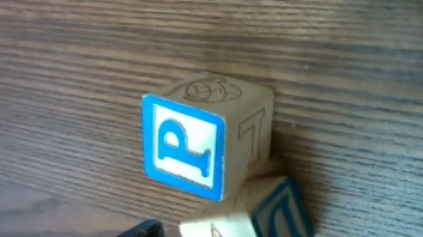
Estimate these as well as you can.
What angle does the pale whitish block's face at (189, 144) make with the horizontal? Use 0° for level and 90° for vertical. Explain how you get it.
Normal (right, down, forward): (-0.57, 0.32, -0.76)
Up: (-0.58, 0.33, -0.74)
Result: 1 deg

